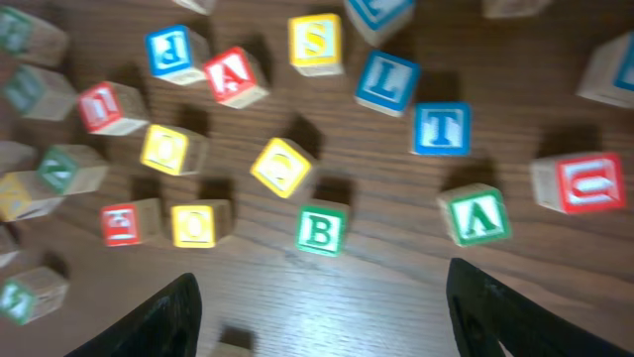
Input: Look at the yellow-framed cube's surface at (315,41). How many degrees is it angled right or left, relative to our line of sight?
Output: 13° left.
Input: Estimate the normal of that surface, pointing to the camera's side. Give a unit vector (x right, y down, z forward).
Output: (-0.21, 0.11, -0.97)
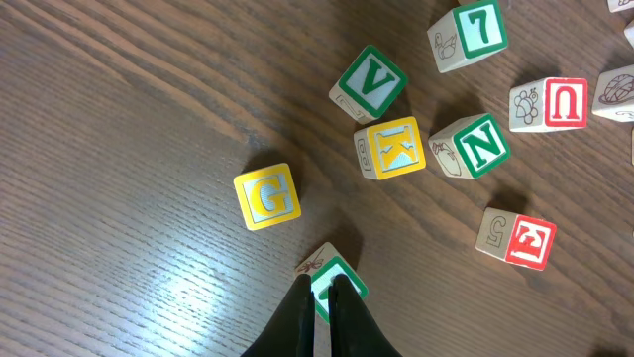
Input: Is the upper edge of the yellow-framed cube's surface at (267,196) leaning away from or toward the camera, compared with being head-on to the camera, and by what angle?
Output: 6° toward the camera.
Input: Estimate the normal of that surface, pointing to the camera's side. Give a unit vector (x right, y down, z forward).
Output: (0.14, 0.04, -0.99)
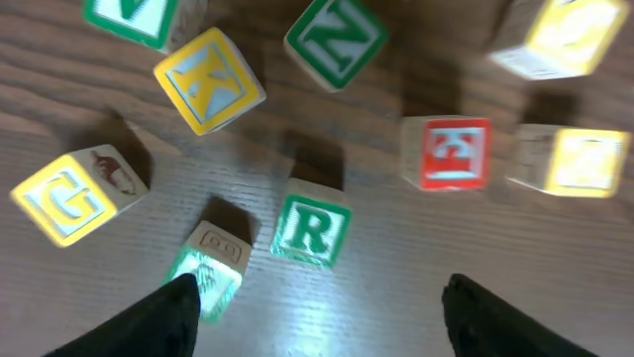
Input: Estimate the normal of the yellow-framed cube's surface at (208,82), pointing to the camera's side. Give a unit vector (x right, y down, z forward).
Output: (0.05, 0.23, -0.97)
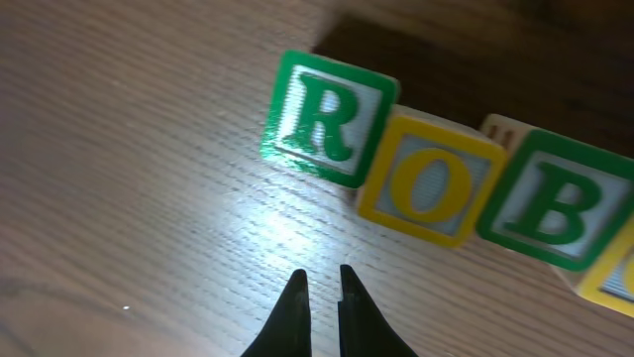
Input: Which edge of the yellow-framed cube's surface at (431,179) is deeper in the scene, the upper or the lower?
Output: The lower edge.
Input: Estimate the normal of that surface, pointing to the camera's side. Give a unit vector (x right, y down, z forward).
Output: (-0.17, 0.31, -0.93)
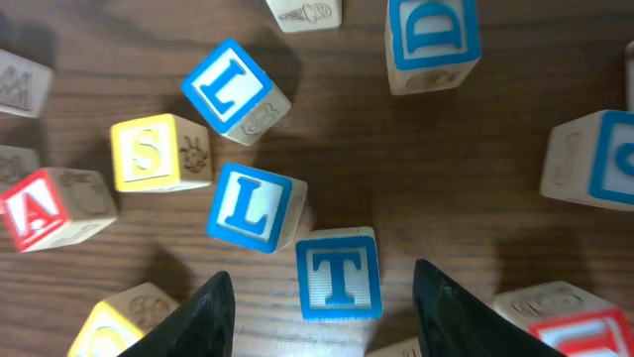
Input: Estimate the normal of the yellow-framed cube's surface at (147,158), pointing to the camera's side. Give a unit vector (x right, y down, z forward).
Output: (-0.17, 0.00, -0.99)
